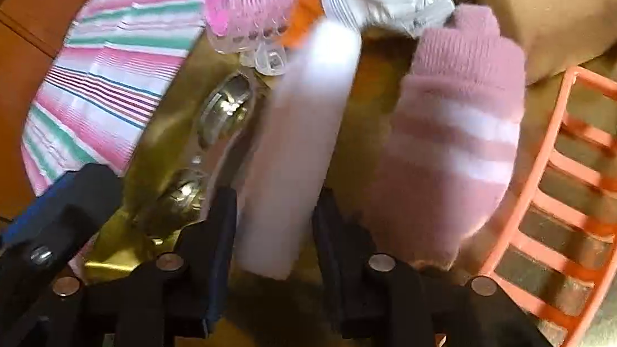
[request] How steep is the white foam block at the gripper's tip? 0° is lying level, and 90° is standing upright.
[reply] 0 degrees.
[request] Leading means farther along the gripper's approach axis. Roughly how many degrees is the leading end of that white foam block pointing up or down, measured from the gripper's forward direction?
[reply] Up by 54 degrees.
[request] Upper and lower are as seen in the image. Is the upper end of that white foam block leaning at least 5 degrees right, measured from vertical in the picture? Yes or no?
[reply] Yes.
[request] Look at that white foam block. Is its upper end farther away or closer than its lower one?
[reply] Farther away.
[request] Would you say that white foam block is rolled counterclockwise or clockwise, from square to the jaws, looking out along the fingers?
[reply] Clockwise.
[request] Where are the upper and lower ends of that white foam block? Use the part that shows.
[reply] (333, 21) and (256, 274)
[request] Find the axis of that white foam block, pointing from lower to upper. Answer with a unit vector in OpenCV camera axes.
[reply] (0.27, -0.94, 0.20)
